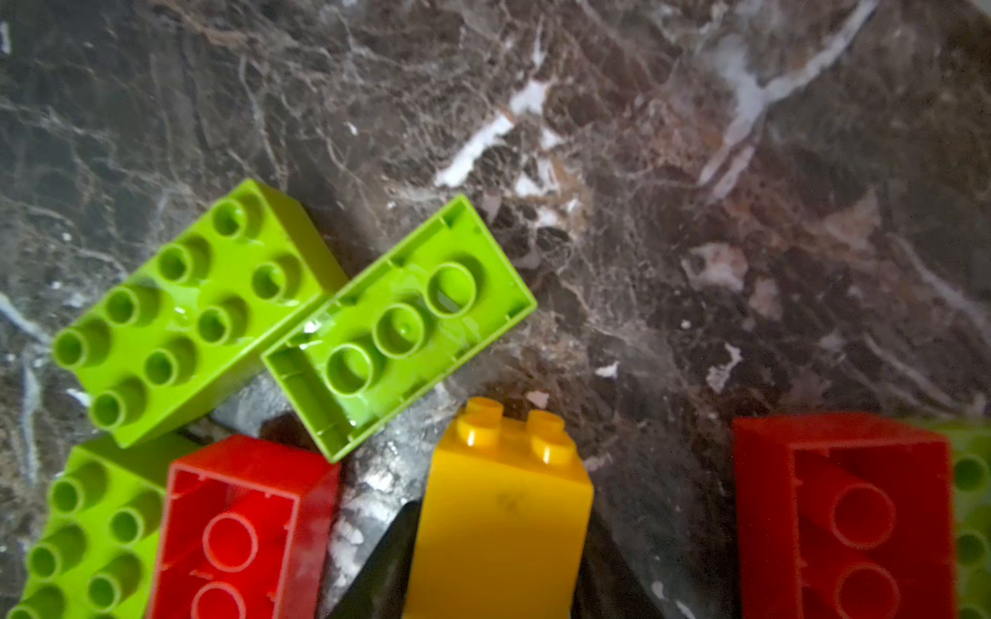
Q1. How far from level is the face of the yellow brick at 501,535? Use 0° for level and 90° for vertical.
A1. 2°

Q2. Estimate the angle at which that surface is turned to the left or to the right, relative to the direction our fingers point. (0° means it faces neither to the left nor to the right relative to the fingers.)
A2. 3° to the left

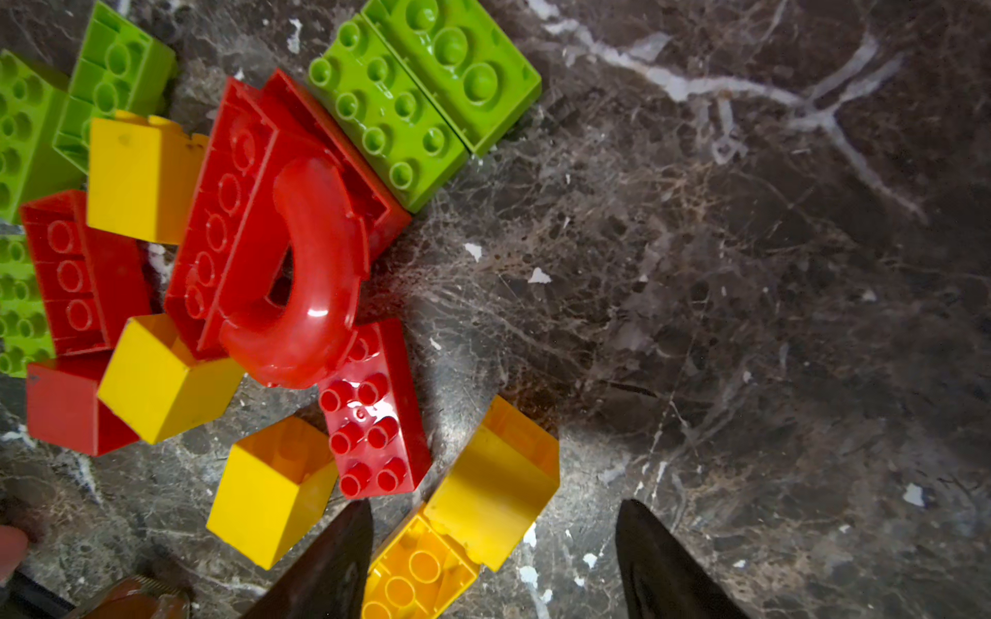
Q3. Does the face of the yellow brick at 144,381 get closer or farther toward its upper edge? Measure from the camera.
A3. closer

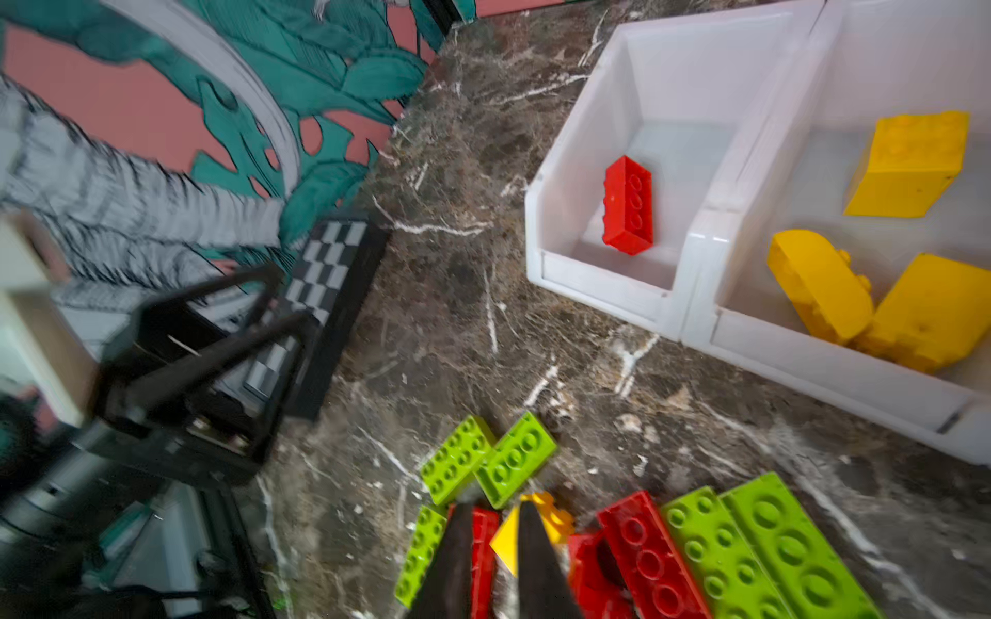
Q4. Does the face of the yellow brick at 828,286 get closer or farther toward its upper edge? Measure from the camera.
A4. farther

